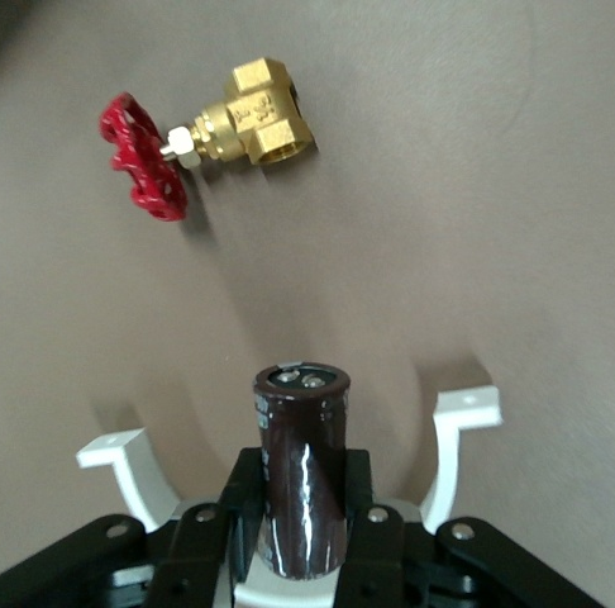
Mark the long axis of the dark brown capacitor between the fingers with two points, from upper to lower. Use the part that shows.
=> (294,363) and (311,578)
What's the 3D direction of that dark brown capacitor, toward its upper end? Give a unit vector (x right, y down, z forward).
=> [-0.07, -0.98, -0.16]
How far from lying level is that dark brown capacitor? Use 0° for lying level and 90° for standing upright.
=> 0 degrees
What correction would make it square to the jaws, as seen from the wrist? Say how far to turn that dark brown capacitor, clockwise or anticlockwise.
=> turn it clockwise by 2 degrees
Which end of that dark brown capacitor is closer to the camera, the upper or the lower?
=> upper
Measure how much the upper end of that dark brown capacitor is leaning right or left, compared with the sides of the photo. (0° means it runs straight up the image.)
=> left by 5 degrees
